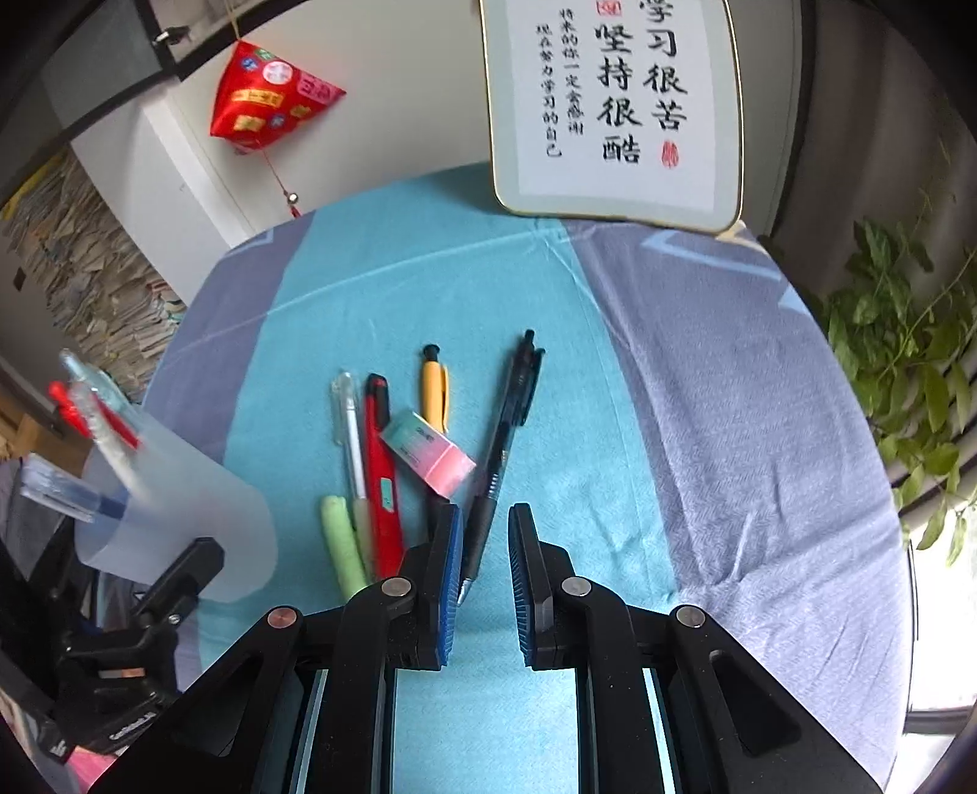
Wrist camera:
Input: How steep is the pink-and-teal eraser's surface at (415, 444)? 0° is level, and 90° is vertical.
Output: 16 deg
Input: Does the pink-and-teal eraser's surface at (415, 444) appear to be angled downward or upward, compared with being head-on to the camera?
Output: upward
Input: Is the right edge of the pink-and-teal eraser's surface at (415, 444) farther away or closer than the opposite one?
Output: closer
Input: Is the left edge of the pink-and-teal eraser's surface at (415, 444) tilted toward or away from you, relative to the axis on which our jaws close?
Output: away from me
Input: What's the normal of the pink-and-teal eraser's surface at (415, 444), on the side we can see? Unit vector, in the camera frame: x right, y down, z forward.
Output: x=-0.44, y=-0.47, z=-0.76
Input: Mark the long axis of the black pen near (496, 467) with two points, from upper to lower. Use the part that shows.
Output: (534, 330) and (456, 604)
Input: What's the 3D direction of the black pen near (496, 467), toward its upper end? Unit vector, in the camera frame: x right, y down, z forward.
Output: x=0.26, y=-0.83, z=0.49
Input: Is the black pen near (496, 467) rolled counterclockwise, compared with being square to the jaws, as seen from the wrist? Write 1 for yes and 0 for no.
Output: 0
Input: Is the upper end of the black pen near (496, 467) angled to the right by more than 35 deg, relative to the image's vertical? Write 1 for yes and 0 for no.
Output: 0
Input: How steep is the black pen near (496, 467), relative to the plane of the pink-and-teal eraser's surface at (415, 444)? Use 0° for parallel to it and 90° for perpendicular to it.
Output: 6 deg
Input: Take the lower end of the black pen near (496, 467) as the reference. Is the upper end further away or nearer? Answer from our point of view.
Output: further away
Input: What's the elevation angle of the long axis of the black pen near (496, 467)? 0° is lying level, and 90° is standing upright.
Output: 1 deg
